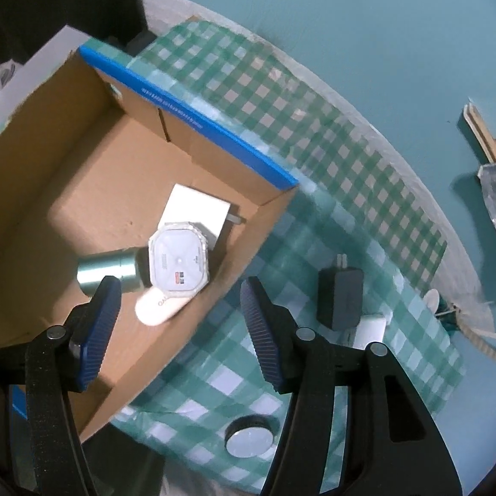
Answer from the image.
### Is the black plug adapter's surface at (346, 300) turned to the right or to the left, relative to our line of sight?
Right

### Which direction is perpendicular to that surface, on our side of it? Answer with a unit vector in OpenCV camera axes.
(0.21, 0.00, -0.98)

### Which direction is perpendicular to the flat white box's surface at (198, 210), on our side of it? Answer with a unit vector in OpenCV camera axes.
(0.20, -0.02, -0.98)

